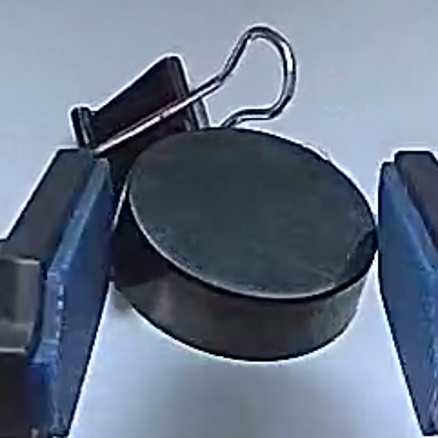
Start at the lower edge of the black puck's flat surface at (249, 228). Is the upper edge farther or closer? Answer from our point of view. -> Farther
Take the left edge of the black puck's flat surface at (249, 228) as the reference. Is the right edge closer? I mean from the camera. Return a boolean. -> False
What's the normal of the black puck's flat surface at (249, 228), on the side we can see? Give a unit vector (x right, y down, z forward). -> x=0.15, y=-0.70, z=-0.69
